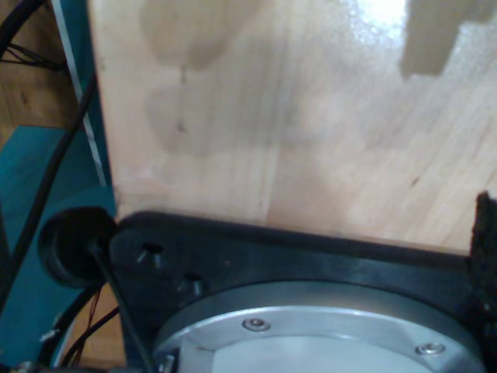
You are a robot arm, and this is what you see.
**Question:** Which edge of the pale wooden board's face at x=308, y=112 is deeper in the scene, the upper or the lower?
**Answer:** Lower

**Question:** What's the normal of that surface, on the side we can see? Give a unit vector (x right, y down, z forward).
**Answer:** x=-0.09, y=0.68, z=-0.73

